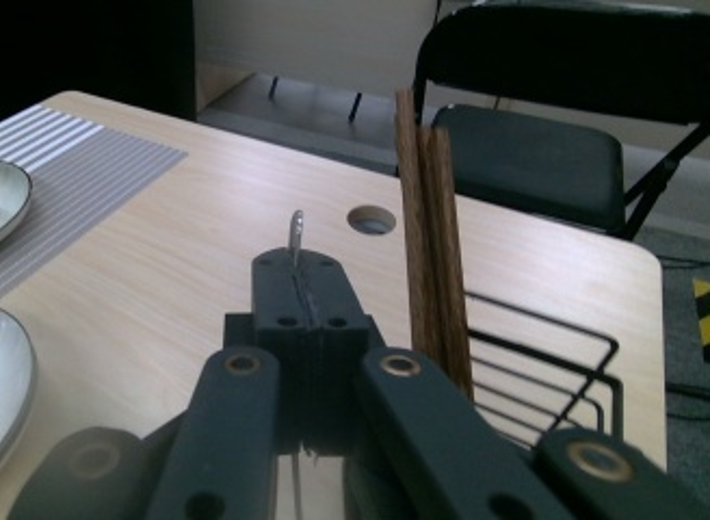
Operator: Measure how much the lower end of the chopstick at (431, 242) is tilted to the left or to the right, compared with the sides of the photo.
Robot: To the right by 6°.
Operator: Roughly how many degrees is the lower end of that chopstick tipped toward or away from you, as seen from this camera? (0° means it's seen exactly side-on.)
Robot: Toward me by 1°.
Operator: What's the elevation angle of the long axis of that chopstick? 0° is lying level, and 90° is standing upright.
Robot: 46°.
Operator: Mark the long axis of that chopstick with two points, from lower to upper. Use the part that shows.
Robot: (446, 397) and (415, 86)
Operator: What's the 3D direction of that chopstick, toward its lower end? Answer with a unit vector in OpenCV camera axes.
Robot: (0.09, 1.00, 0.00)
